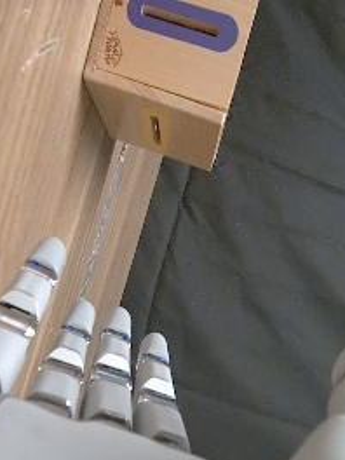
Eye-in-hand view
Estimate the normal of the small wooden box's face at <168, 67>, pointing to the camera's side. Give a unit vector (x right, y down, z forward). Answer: [0.01, -0.12, -0.99]
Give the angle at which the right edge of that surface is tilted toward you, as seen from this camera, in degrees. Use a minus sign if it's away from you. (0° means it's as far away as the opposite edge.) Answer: 1
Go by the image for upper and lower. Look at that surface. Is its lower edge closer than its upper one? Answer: yes
